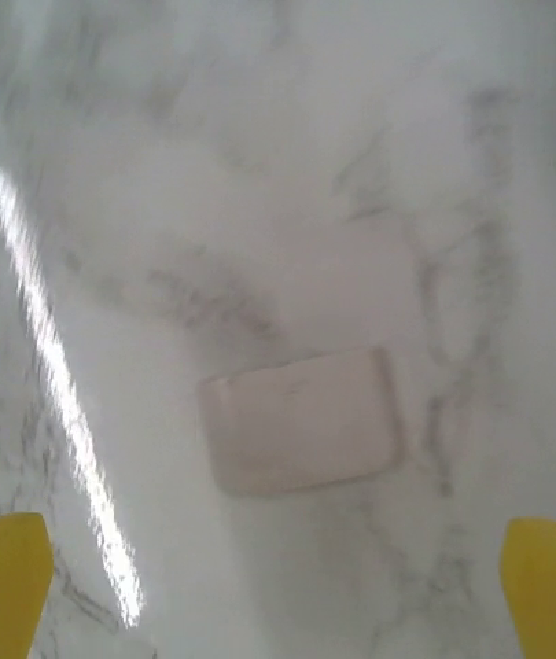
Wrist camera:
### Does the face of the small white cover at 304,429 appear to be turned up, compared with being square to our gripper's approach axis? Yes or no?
Yes.

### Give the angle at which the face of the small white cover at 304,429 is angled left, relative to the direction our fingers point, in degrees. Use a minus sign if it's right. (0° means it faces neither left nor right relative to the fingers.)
3

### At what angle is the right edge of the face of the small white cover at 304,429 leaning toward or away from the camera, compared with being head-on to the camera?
0°.

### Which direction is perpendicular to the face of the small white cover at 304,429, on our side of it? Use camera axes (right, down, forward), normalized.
(-0.04, -0.05, -1.00)

